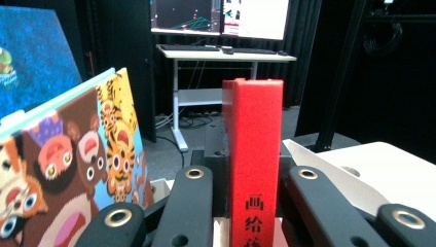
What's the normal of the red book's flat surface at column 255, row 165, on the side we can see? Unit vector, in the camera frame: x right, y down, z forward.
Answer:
x=0.07, y=0.16, z=-0.98
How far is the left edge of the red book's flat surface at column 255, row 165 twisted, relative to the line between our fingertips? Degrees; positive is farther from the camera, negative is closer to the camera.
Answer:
-4
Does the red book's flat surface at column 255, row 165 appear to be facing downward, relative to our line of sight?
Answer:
yep
